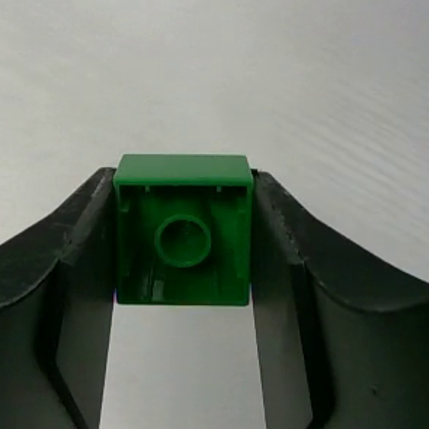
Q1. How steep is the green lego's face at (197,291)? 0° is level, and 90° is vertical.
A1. 3°.

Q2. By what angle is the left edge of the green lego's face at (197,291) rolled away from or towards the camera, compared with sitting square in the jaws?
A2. Towards by 1°.

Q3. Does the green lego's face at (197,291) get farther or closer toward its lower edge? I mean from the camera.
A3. Farther.

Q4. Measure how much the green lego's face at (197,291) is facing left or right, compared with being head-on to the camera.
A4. Right by 1°.

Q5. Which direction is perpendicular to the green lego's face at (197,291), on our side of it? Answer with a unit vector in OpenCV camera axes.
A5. (0.05, 0.28, -0.96)

